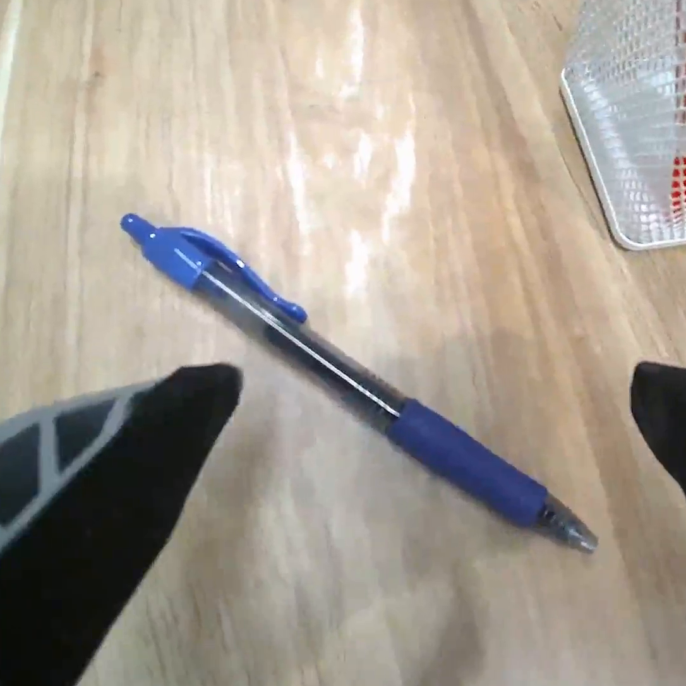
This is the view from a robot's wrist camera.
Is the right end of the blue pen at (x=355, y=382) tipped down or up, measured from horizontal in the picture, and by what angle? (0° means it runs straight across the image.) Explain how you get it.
Ends: right (x=592, y=554); left (x=132, y=207)
Result: Down by 37°
